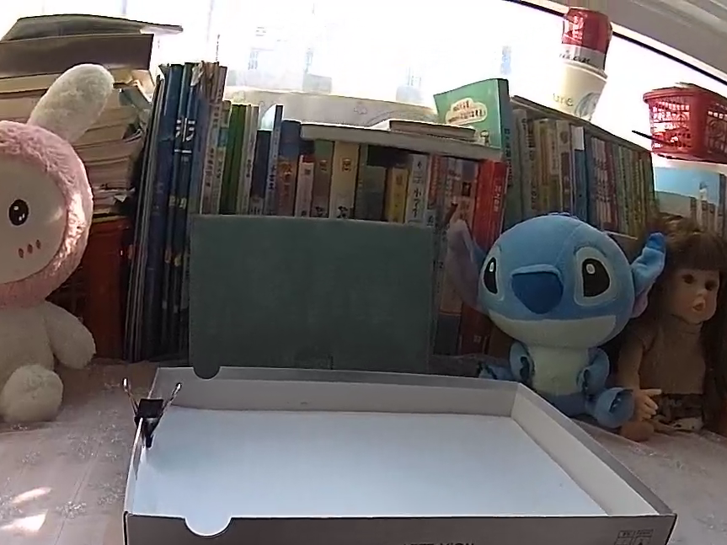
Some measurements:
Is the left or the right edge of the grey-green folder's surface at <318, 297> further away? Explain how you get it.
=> Normal (right, down, forward): (0.26, -0.10, -0.96)
Result: Right.
